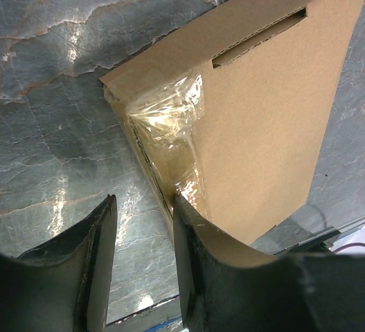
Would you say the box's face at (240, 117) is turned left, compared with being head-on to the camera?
no
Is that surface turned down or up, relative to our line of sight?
down
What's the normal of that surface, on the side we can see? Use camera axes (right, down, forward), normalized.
[0.57, 0.56, -0.60]
